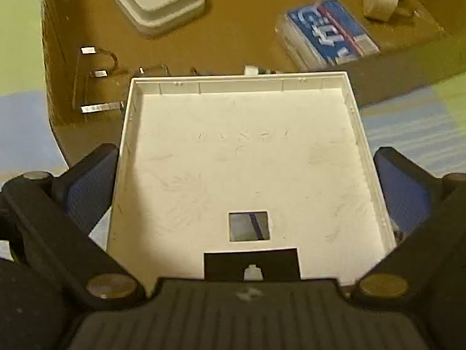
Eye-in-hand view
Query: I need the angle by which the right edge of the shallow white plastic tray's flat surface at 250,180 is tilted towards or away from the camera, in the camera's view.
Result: Towards the camera by 3 degrees
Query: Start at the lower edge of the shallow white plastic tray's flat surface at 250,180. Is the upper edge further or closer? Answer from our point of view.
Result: Further
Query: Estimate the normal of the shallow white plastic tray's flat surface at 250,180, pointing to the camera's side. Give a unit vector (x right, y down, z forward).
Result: x=-0.07, y=-0.56, z=-0.83
